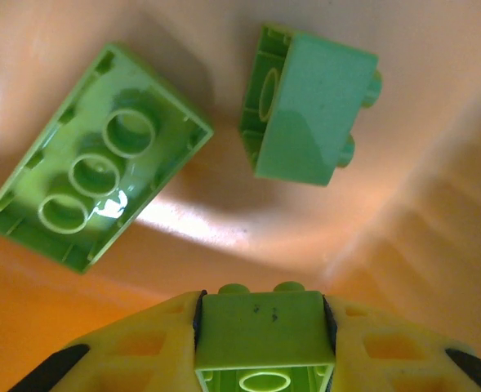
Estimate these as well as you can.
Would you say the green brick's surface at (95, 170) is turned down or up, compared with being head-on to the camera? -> down
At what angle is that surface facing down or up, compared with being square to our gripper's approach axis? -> down by 3 deg
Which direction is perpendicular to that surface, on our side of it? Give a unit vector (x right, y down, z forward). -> (0.12, 0.49, -0.86)
